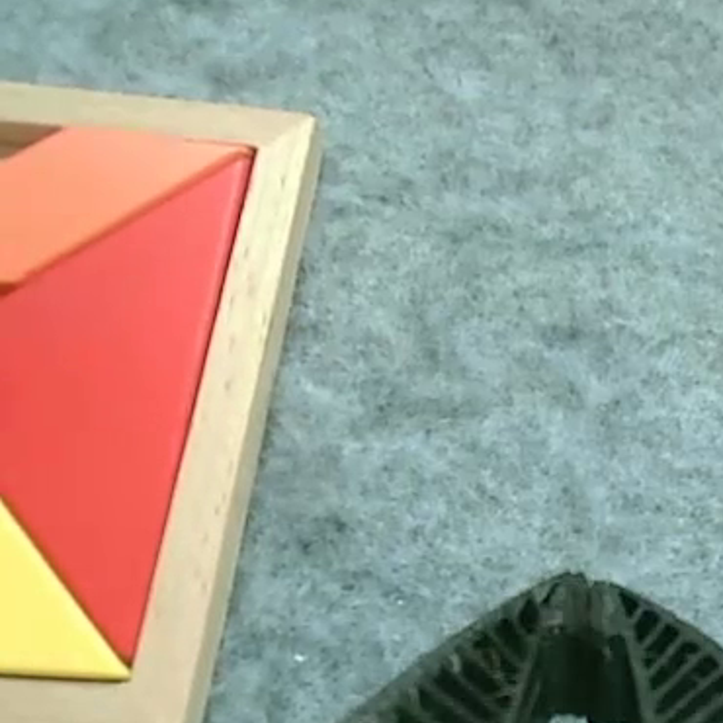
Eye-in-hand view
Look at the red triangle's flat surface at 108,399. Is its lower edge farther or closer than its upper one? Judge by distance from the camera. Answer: Closer
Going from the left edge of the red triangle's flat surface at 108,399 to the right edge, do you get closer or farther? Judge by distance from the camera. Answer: Closer
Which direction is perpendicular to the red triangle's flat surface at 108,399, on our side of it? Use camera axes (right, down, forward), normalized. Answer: (-0.15, -0.41, -0.90)
